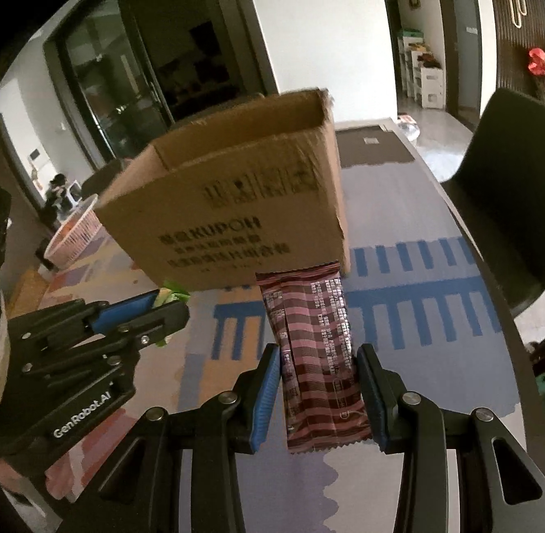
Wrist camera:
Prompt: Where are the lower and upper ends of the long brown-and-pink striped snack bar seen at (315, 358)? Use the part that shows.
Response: (331, 448) and (300, 267)

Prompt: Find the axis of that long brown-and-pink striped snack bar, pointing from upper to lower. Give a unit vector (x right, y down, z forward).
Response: (0.09, 0.89, -0.45)

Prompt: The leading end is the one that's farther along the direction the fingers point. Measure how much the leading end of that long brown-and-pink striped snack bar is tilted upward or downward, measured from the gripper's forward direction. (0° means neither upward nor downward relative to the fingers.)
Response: 53° up

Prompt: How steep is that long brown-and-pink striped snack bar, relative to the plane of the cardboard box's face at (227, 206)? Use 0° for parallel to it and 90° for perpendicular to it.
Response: 74°

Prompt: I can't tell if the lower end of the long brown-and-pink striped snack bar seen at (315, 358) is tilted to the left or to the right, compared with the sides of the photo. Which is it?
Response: right

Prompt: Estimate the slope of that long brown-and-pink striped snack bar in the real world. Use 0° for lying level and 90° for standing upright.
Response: 15°

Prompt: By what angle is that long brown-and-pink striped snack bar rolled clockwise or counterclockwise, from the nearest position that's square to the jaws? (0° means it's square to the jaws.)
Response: 12° CCW

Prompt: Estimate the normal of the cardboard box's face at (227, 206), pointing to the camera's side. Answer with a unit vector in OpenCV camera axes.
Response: (-0.12, 0.79, -0.60)

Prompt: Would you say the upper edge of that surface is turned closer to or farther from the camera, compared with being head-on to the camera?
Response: closer

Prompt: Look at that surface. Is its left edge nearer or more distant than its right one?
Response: more distant

